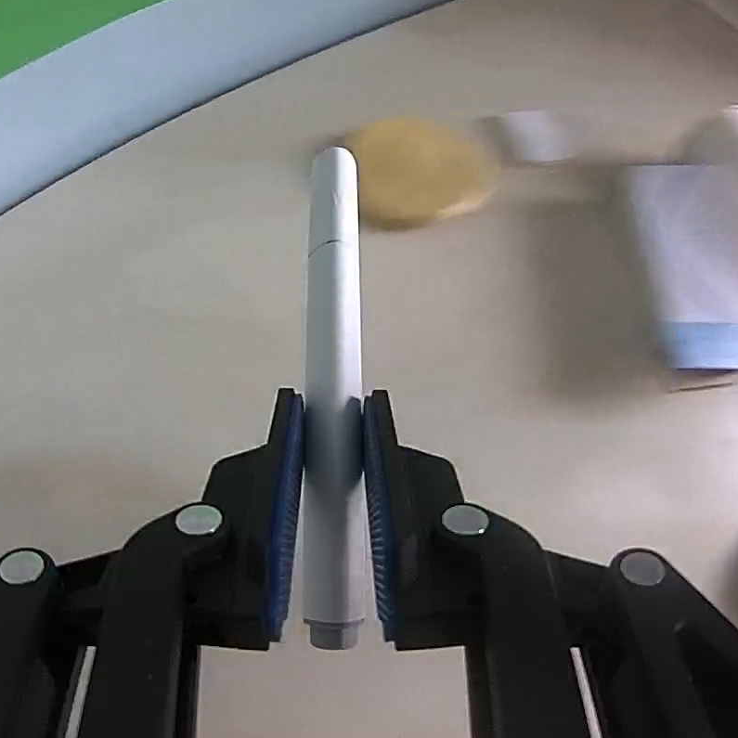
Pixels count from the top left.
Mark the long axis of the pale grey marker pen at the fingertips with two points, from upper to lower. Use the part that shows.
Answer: (336, 146) and (333, 650)
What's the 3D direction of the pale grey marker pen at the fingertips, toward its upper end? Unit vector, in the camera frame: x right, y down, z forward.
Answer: [-0.02, -0.93, 0.36]
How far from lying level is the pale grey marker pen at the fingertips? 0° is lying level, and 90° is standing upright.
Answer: 1 degree
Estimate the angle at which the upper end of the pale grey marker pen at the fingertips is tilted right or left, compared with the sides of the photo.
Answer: 0 degrees
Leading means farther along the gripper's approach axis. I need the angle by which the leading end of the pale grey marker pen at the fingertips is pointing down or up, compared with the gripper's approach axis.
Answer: up by 45 degrees
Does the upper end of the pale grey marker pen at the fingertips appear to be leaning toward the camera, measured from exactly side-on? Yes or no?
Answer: no
